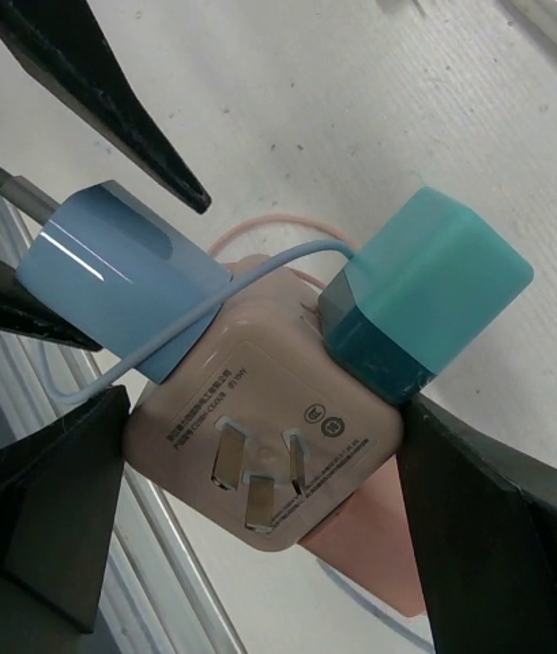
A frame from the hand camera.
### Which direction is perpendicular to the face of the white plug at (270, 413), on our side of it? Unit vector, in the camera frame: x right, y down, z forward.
[-0.01, 0.33, -0.94]

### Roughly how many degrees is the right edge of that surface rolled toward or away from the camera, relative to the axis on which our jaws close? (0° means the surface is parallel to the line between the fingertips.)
Toward the camera by 2 degrees

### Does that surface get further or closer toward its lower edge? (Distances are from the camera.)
Further

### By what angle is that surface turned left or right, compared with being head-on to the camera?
Left by 2 degrees

